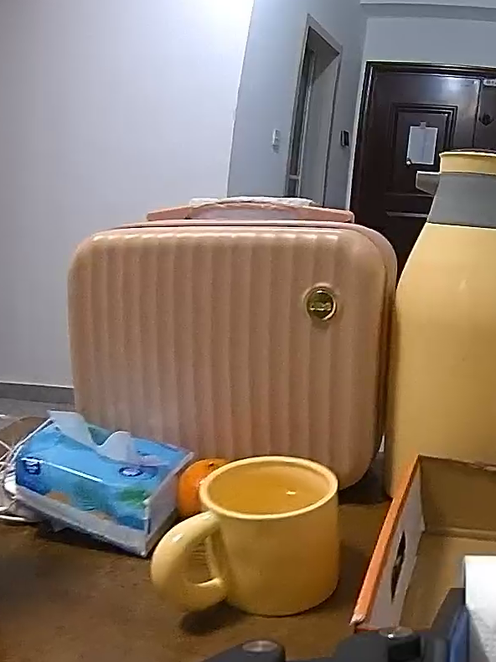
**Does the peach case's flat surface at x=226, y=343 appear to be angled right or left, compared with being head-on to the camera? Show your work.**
Normal (right, down, forward): [-0.32, 0.18, -0.93]
Result: Left

